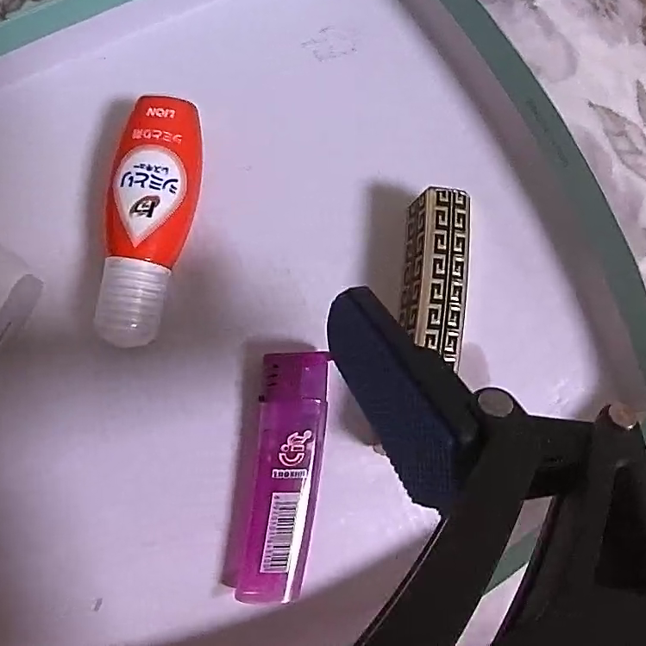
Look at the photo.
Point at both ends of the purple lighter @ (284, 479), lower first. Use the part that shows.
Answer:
(264, 603) and (295, 351)
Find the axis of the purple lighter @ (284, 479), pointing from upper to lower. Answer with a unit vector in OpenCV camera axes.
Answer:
x=0.00, y=1.00, z=-0.09
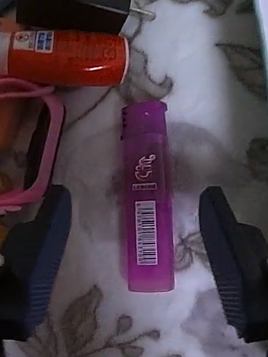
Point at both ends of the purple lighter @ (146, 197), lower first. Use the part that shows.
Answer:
(148, 293) and (142, 101)
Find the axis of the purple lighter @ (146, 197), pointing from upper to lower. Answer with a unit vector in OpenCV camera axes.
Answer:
x=0.03, y=1.00, z=-0.10
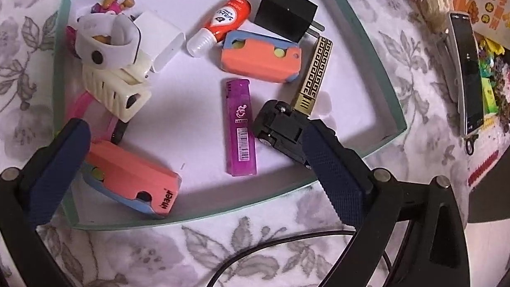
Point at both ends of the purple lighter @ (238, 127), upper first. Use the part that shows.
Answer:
(234, 78) and (240, 176)
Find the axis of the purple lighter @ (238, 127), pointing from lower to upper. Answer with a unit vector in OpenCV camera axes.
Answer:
x=-0.08, y=-0.99, z=0.11
